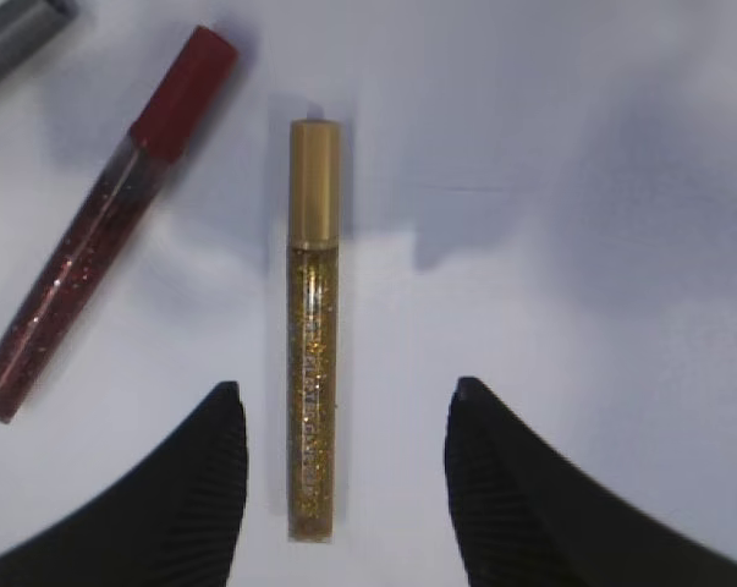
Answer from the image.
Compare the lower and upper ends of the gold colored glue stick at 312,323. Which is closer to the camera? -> Upper
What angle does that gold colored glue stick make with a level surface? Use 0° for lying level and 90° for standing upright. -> 1°
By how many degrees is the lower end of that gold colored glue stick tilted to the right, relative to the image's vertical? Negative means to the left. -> 0
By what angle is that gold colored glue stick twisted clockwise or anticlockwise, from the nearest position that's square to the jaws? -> Clockwise by 1°
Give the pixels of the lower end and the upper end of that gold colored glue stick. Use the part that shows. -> 311,541 and 313,120
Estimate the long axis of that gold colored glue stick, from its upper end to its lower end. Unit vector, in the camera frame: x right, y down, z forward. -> (-0.03, 0.94, 0.34)
